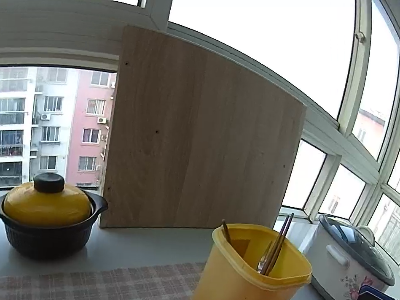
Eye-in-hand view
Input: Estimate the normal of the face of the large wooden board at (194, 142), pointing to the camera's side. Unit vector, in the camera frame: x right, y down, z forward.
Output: [0.56, 0.19, -0.80]
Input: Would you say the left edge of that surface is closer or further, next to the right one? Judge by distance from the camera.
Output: Closer.
